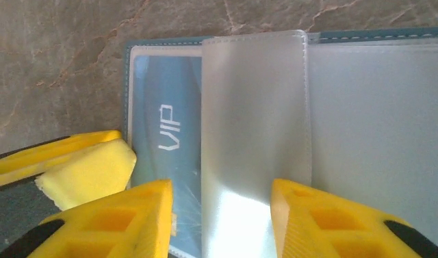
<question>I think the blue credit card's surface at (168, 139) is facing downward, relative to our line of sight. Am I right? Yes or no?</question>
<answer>Yes</answer>
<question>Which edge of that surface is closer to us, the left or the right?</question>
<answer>The right edge</answer>
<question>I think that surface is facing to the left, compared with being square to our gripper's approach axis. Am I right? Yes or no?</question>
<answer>Yes</answer>
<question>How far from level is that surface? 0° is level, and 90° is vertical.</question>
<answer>1 degree</answer>
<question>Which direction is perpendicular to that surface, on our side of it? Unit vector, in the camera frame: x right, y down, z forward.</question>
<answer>[-0.56, 0.13, -0.82]</answer>
